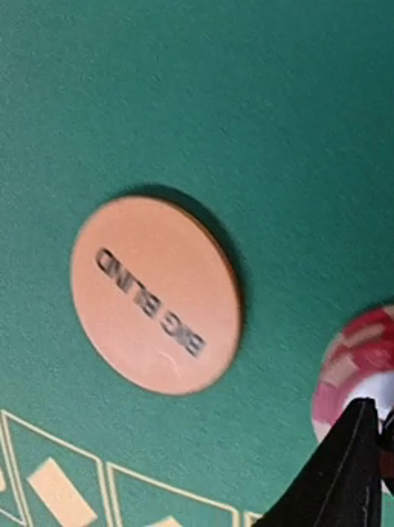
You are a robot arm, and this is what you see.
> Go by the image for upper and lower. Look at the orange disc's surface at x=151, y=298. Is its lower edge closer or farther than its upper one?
Farther.
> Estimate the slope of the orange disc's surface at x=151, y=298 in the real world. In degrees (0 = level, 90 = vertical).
1 degree.
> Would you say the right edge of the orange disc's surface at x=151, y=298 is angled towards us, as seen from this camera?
Yes.
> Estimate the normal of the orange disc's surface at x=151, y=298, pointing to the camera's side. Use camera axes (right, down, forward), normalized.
(-0.46, 0.21, -0.86)
